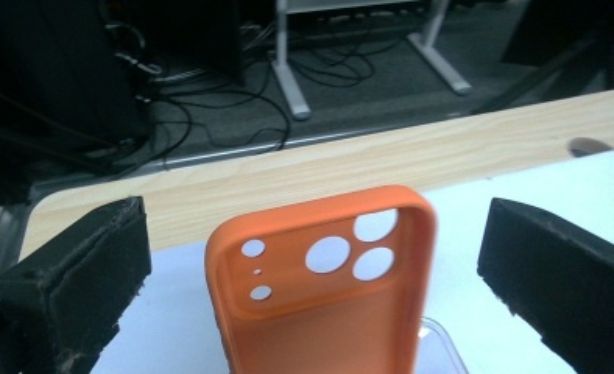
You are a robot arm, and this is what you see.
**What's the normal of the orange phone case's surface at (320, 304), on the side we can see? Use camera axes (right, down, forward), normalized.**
x=0.27, y=0.39, z=-0.88

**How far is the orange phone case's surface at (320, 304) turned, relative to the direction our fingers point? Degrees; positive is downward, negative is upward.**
6

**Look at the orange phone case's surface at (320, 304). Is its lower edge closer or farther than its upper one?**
Farther.

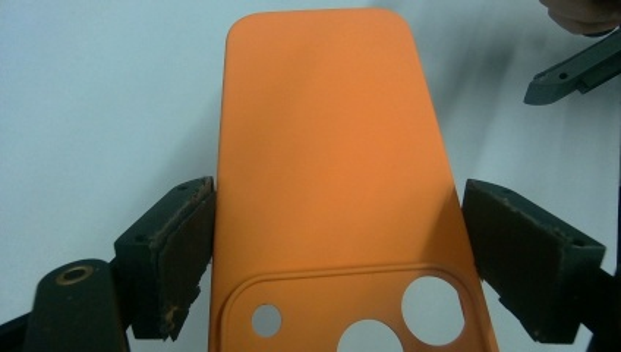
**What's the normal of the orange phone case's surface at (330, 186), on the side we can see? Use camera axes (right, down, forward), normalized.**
x=0.00, y=-0.41, z=-0.91

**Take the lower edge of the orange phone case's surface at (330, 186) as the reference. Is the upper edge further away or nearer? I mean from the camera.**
Further away.

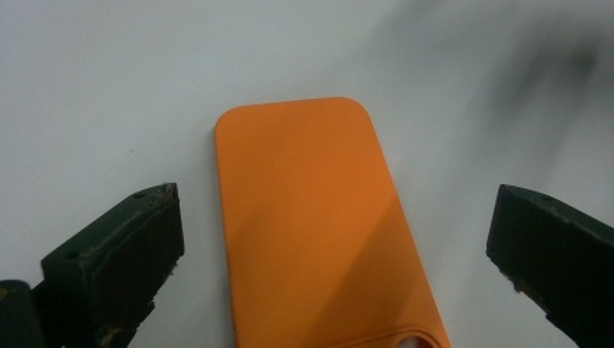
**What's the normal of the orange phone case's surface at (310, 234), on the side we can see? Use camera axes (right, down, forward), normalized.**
x=0.10, y=-0.43, z=-0.90

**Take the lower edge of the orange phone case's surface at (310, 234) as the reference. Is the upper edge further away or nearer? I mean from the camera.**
Further away.

